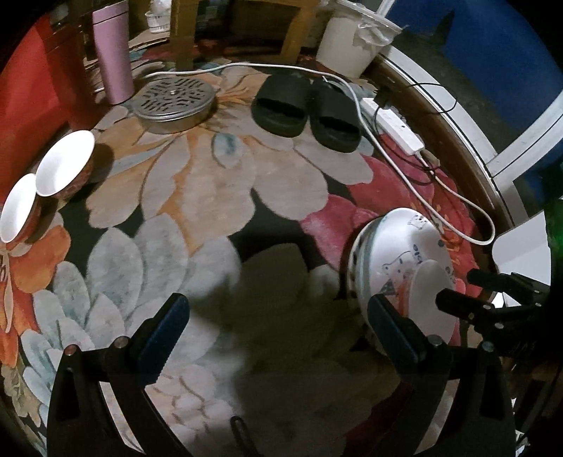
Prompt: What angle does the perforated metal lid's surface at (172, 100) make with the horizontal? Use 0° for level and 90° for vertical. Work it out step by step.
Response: Normal (right, down, forward): [0.25, -0.42, -0.87]
Up: [0.25, -0.39, -0.88]
Result: 1°

